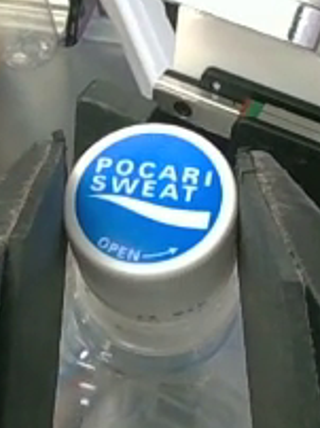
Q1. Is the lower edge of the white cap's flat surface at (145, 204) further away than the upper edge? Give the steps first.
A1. Normal (right, down, forward): (-0.04, -0.43, -0.90)
Result: No.

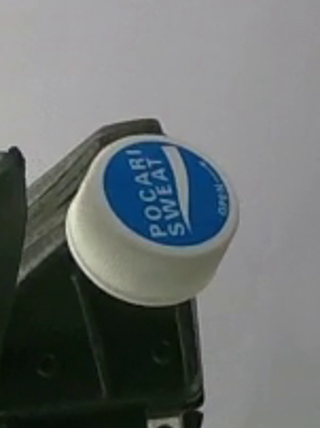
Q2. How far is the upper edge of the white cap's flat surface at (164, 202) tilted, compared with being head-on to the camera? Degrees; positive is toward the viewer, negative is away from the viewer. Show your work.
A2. Normal (right, down, forward): (0.22, -0.59, -0.77)
Result: -38

